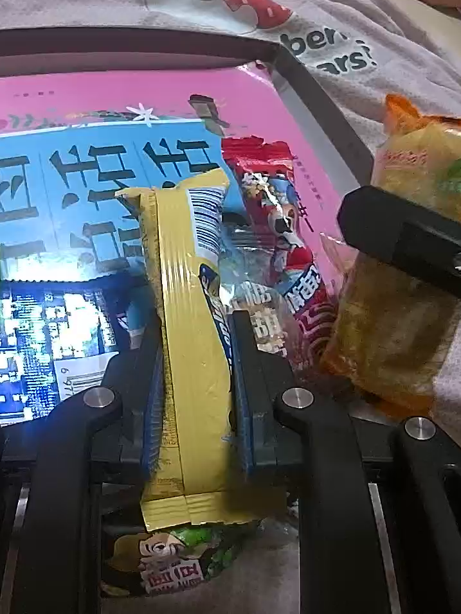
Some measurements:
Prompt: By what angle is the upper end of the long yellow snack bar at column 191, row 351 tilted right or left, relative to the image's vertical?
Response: Left by 4°.

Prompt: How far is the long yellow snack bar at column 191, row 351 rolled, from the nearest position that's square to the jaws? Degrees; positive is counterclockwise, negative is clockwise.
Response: 6

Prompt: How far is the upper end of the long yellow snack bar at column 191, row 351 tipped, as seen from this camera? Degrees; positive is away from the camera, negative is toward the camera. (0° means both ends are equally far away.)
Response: 12

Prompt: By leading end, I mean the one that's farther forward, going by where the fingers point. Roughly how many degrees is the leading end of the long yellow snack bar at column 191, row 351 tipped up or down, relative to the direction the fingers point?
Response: Up by 46°.

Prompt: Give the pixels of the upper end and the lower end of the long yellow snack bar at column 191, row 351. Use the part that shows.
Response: column 180, row 170 and column 205, row 528

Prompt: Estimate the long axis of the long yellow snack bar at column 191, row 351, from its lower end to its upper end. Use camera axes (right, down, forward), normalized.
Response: (-0.10, -0.96, 0.27)

